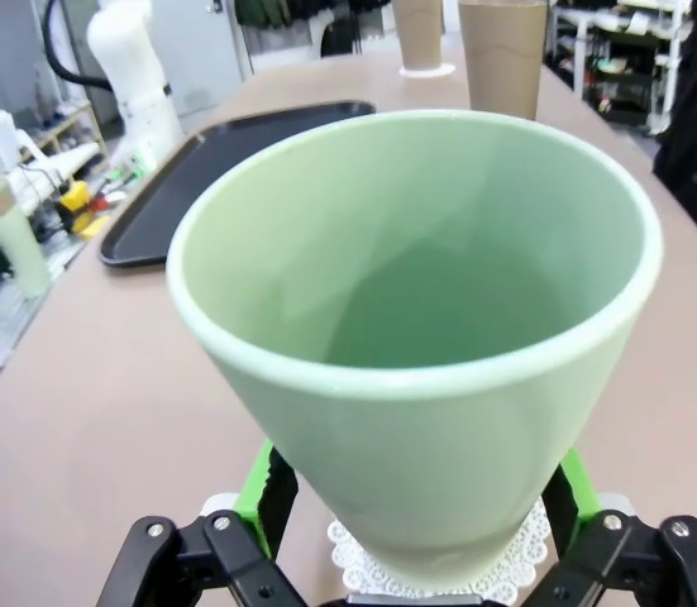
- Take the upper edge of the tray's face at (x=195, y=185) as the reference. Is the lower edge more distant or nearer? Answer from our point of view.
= Nearer
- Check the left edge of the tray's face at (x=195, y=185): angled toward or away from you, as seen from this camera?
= Away
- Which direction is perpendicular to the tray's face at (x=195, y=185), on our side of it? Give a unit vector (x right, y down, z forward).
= x=-0.18, y=-0.73, z=-0.66
